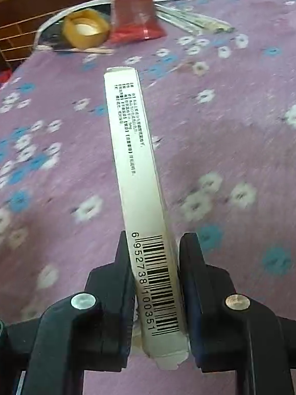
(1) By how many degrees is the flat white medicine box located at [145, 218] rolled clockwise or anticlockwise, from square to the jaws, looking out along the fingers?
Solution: anticlockwise by 13 degrees
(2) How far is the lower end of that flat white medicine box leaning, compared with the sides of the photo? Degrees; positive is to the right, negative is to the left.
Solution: 10
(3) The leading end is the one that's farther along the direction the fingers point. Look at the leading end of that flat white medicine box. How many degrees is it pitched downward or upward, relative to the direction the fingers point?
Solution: up by 53 degrees
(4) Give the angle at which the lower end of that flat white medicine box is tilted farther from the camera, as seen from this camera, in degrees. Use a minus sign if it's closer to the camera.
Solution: -14
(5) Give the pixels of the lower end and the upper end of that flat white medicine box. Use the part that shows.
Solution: [174, 369] and [118, 66]
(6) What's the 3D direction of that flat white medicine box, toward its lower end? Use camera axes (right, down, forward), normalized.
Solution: x=0.18, y=0.95, z=-0.26
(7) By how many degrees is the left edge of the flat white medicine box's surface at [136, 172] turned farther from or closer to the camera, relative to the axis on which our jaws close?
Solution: 0 degrees
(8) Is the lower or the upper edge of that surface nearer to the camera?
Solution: lower
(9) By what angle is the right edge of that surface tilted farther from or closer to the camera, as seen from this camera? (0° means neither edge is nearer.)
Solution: closer by 3 degrees
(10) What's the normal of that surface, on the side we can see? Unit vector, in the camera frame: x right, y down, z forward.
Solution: x=-0.01, y=-0.28, z=-0.96
